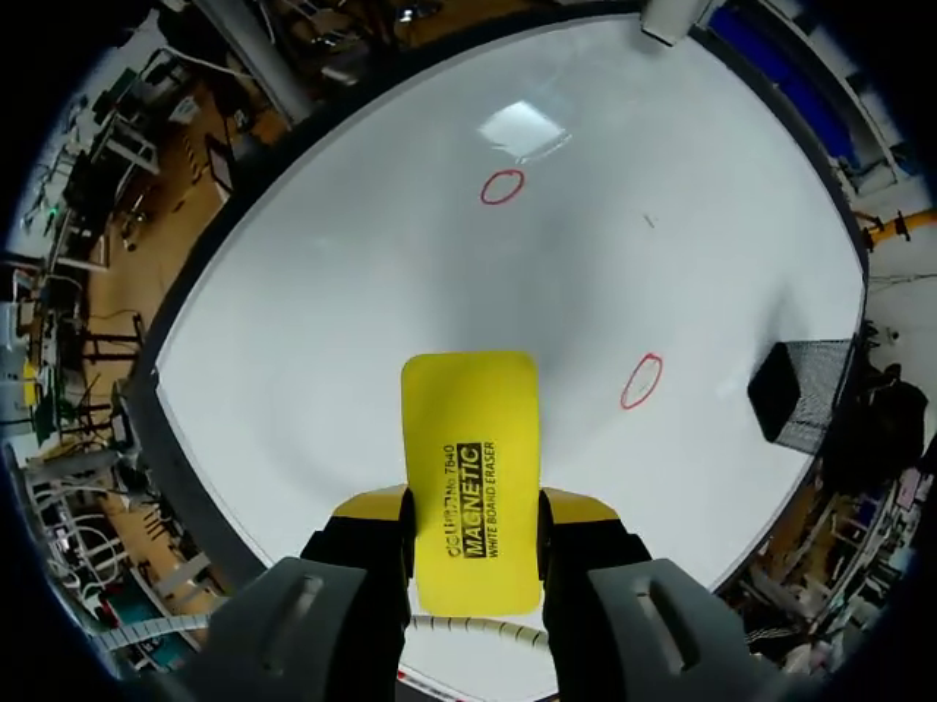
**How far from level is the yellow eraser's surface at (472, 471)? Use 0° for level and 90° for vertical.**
10 degrees.

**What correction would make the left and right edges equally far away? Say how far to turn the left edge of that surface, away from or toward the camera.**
Turn it toward the camera by 4 degrees.

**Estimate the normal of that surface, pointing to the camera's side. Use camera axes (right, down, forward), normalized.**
x=-0.08, y=-0.19, z=-0.98

